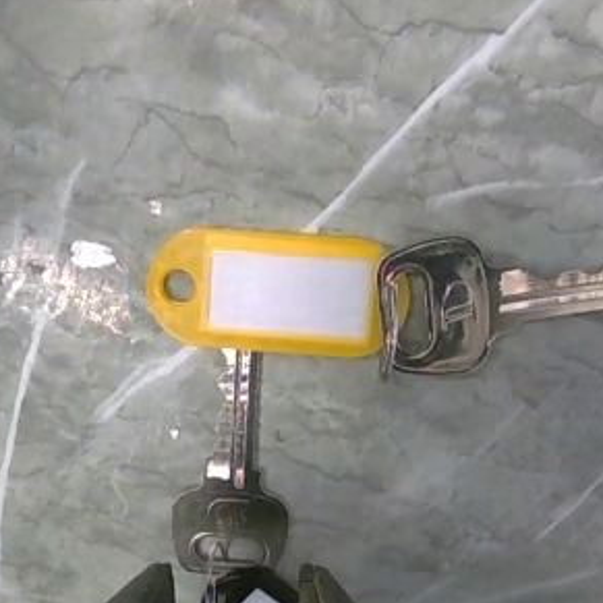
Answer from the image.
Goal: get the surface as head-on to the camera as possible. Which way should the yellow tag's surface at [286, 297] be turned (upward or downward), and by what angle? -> Turn it upward by 6 deg.
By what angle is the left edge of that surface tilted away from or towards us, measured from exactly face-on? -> Away from us by 1 deg.
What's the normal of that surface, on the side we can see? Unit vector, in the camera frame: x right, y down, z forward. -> (-0.01, 0.12, -0.99)
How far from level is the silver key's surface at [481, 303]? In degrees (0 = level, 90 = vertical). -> 2 deg.
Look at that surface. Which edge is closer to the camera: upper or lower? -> The upper edge.
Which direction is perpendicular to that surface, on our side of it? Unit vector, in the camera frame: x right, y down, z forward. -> (-0.01, 0.15, -0.99)
